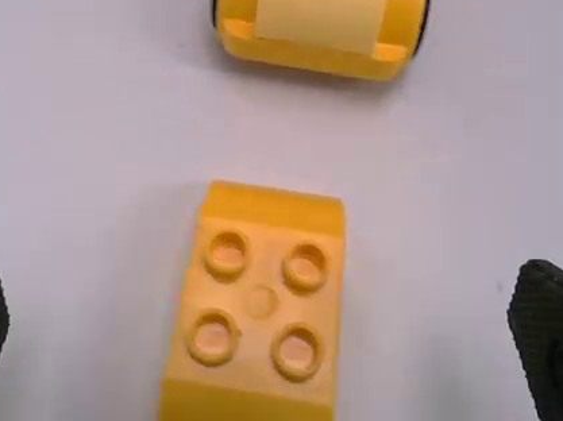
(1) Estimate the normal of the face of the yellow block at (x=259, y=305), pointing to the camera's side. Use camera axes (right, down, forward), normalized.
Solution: [0.08, -0.33, -0.94]
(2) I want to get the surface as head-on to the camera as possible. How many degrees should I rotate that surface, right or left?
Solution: turn it left by 3°
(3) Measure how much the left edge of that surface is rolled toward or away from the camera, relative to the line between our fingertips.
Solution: toward the camera by 3°
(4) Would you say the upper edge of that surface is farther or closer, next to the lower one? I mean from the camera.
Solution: farther
